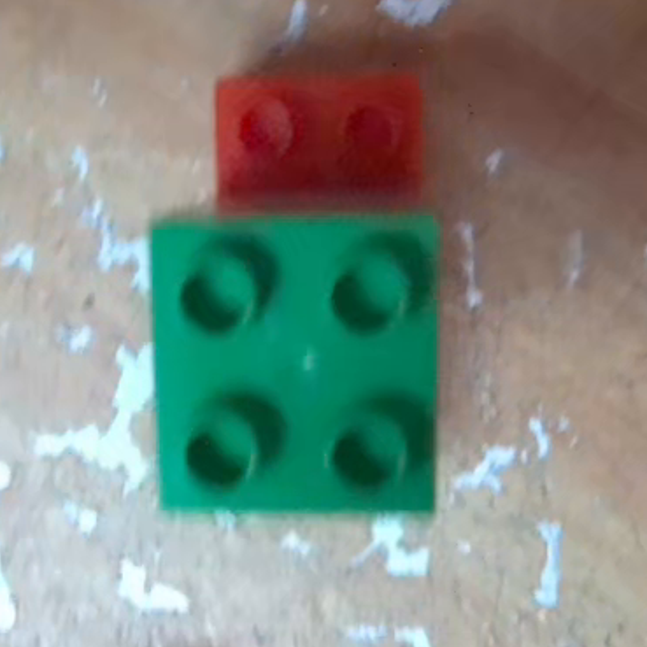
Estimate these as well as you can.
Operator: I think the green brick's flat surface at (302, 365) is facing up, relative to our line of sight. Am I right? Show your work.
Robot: Normal (right, down, forward): (-0.03, 0.19, -0.98)
Result: Nope
